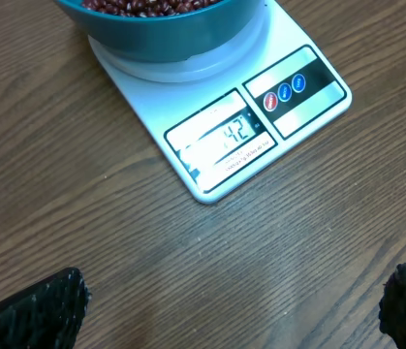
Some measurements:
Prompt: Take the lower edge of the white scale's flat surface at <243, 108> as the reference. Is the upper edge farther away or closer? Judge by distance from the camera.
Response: farther away

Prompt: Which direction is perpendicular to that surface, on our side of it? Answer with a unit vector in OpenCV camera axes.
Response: [-0.04, -0.21, -0.98]

